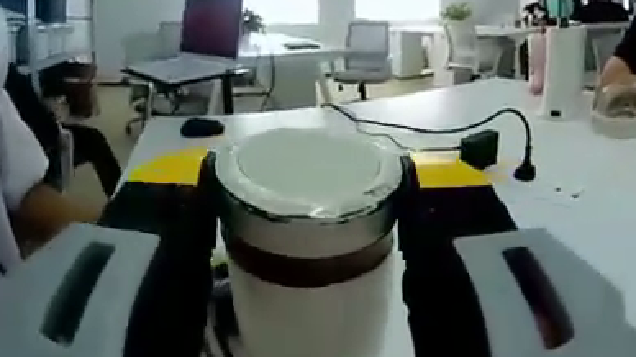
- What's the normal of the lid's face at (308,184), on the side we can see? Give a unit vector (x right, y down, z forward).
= x=0.04, y=-0.72, z=-0.69
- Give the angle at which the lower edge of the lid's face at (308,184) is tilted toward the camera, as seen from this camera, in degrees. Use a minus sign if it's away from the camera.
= 45
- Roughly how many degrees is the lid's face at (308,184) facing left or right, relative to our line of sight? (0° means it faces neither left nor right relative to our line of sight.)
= right by 3°
